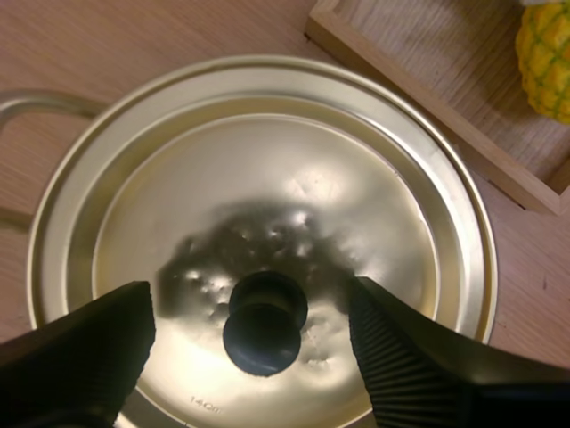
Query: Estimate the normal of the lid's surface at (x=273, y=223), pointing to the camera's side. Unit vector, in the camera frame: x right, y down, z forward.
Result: x=0.02, y=0.14, z=-0.99
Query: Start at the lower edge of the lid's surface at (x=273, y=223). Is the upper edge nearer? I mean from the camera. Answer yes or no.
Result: yes
